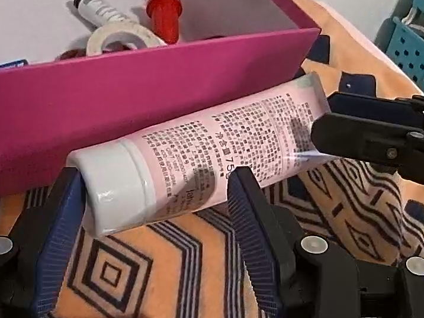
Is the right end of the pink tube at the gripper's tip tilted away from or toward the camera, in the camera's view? Away.
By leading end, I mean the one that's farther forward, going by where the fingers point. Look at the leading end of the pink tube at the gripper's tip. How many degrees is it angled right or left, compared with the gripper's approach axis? 58 degrees right.
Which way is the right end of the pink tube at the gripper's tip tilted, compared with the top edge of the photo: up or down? Up.
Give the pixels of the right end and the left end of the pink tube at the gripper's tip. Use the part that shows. [329, 104] and [75, 203]
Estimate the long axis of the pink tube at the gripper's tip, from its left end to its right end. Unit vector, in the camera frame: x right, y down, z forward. (0.76, -0.30, 0.58)
